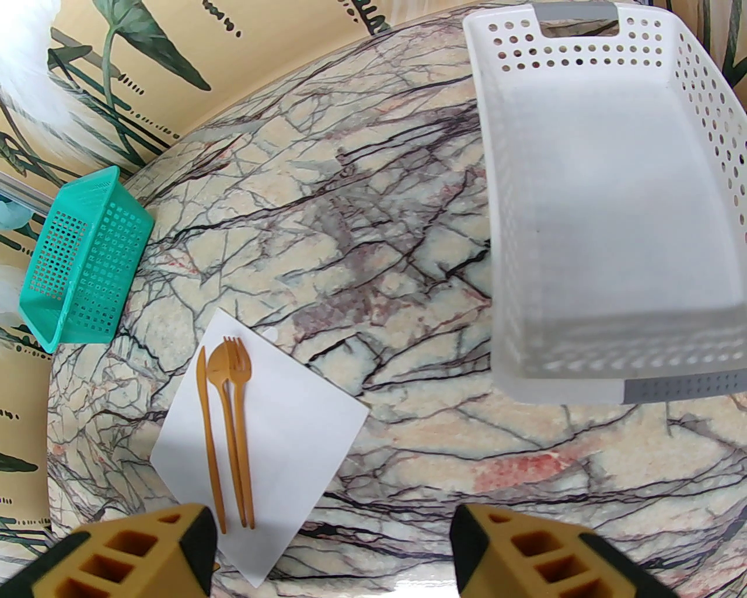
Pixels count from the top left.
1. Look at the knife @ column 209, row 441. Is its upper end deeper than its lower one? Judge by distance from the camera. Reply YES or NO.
YES
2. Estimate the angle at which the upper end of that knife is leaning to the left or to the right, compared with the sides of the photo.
8° left.
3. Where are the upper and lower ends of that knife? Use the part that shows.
column 199, row 346 and column 225, row 534
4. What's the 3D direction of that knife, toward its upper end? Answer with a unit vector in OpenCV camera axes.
x=-0.24, y=-0.87, z=0.43
